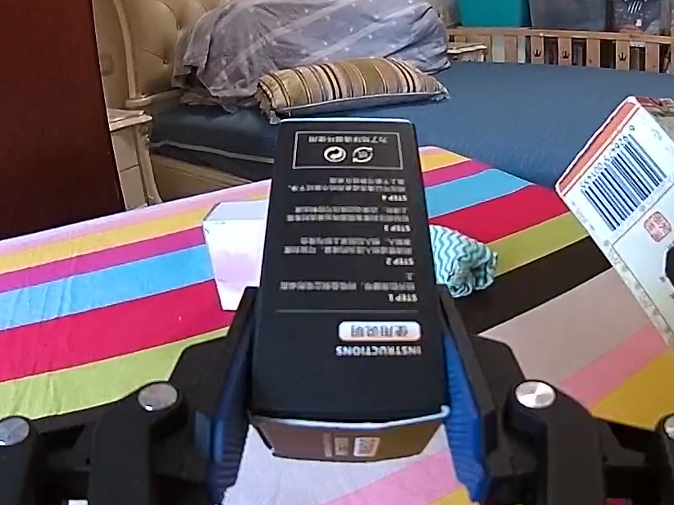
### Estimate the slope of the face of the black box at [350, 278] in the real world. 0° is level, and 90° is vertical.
29°

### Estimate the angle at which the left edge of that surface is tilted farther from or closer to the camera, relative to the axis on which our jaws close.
Farther from the camera by 1°

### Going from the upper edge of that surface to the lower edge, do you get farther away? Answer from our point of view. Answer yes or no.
No

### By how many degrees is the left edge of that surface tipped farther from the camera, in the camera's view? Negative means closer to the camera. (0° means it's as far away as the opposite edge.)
0

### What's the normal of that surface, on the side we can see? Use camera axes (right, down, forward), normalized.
(-0.02, -0.55, -0.83)

